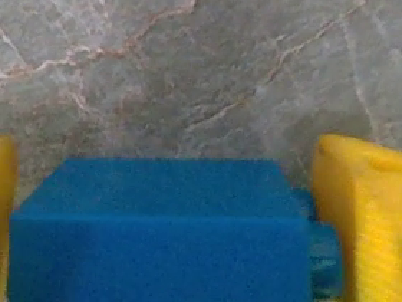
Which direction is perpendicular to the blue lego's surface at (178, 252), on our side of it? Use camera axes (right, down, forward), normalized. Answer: x=0.03, y=0.16, z=-0.99
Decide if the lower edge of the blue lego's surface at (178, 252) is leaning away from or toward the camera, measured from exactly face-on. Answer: away from the camera
